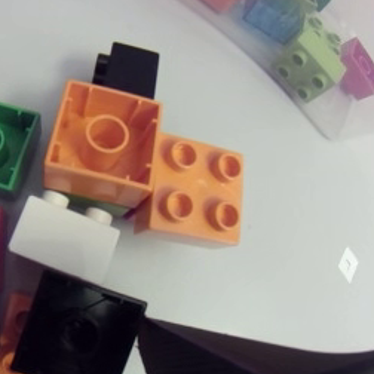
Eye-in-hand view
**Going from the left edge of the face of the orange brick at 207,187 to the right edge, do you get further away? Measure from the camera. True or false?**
True

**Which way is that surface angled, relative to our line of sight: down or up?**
Up

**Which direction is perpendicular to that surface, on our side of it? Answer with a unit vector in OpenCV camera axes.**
[0.36, -0.23, -0.90]

